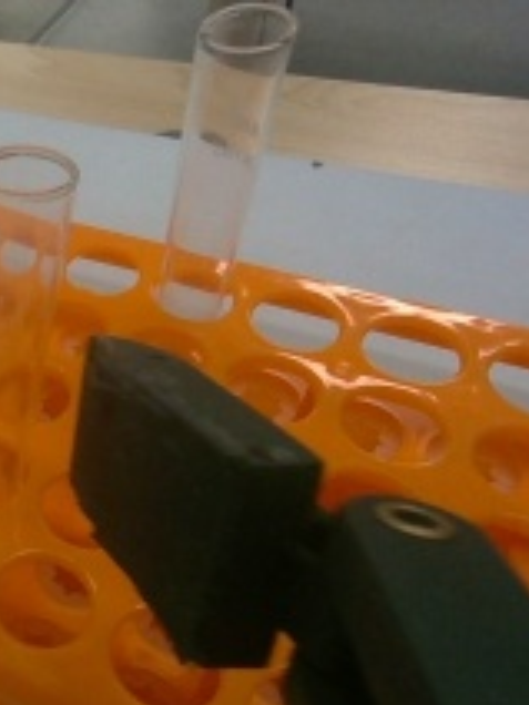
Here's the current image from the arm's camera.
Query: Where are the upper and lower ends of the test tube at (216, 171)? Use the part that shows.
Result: (251, 4) and (186, 317)
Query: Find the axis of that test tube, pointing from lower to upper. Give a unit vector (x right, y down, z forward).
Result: (0.18, -0.59, -0.79)
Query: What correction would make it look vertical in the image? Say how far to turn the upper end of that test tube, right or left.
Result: Turn it 12° left.
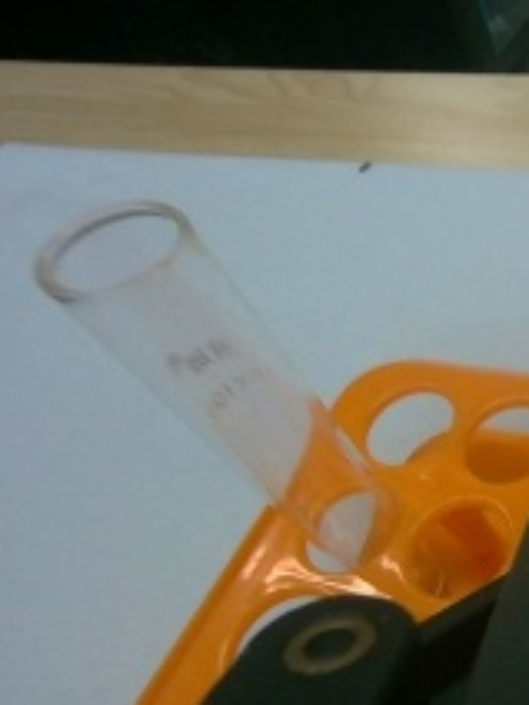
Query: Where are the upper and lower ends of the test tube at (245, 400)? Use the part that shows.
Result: (75, 222) and (385, 547)
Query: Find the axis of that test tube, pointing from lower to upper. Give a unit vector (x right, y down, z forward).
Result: (-0.44, -0.62, -0.65)
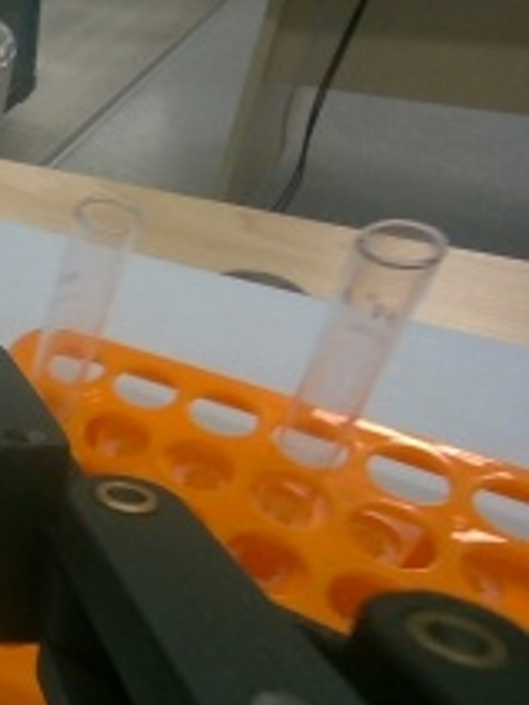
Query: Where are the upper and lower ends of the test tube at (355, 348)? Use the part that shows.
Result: (416, 222) and (299, 463)
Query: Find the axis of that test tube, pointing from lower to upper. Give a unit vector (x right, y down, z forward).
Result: (0.20, -0.68, -0.70)
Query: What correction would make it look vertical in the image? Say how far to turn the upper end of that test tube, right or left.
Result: Turn it 26° left.
